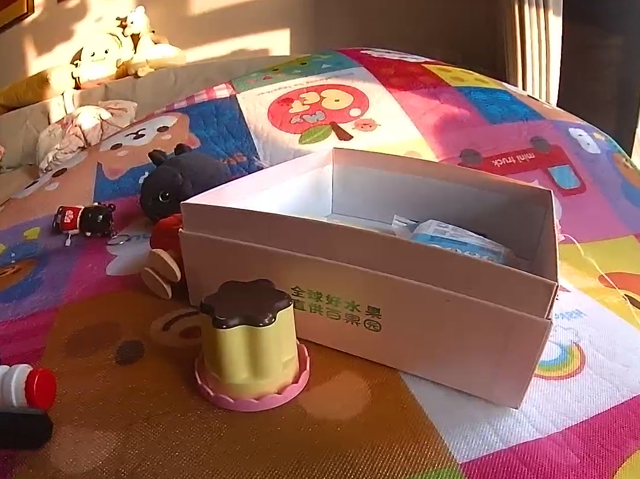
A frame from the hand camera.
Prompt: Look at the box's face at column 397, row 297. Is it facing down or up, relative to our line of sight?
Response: Down.

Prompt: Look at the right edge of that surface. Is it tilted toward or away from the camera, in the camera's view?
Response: Toward.

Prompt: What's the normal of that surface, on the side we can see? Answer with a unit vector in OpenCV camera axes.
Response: (-0.37, 0.27, -0.89)

